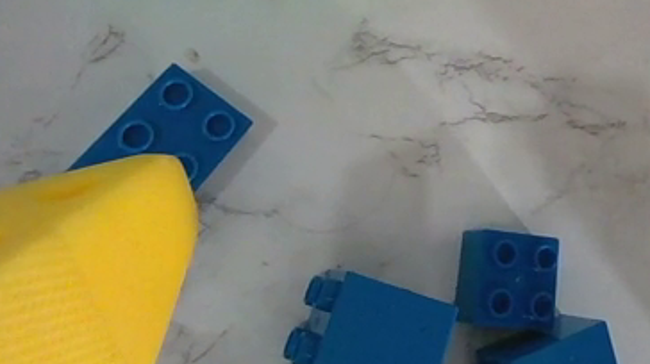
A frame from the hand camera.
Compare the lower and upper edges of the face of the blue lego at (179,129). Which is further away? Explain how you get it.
Normal (right, down, forward): x=0.24, y=-0.08, z=-0.97
Result: Upper
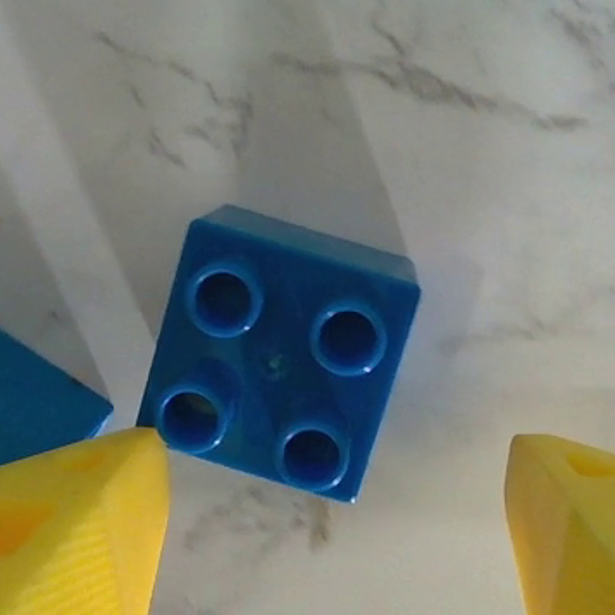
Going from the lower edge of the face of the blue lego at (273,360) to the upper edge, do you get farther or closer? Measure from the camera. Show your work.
Normal (right, down, forward): x=-0.11, y=0.18, z=-0.98
Result: Closer
